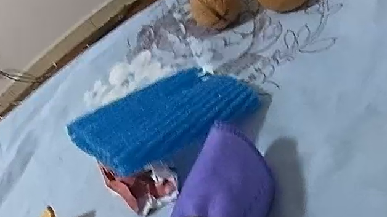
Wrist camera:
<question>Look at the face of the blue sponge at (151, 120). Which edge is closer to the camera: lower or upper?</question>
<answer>the lower edge</answer>
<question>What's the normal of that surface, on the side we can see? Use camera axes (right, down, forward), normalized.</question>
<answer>x=-0.08, y=-0.86, z=-0.50</answer>
